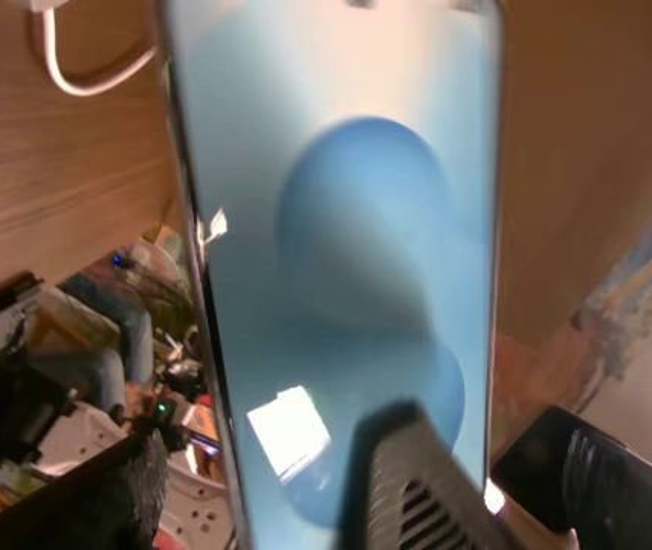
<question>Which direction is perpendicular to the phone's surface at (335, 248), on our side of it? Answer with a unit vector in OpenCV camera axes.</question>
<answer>(0.41, 0.21, -0.89)</answer>
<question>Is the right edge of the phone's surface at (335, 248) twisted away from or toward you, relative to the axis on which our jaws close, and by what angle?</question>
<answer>Away by 29 degrees.</answer>
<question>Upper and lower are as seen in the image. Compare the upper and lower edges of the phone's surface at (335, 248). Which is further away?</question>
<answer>Lower.</answer>
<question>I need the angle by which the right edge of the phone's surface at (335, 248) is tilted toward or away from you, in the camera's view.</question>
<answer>Away by 26 degrees.</answer>
